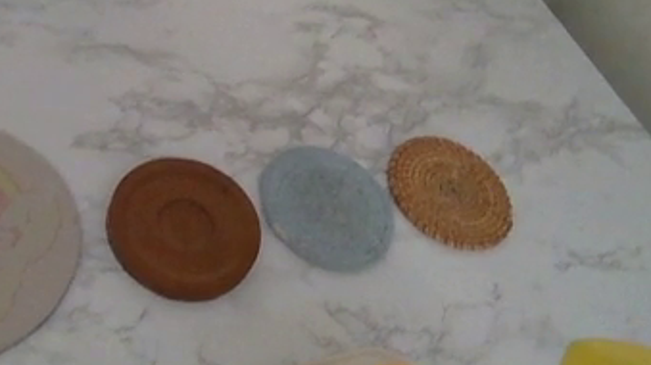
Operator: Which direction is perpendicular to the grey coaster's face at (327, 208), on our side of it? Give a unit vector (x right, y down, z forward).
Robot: x=0.39, y=-0.55, z=-0.74
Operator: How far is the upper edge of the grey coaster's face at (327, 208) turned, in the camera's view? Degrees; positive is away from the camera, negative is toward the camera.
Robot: 35
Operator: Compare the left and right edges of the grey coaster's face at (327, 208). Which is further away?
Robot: The right edge
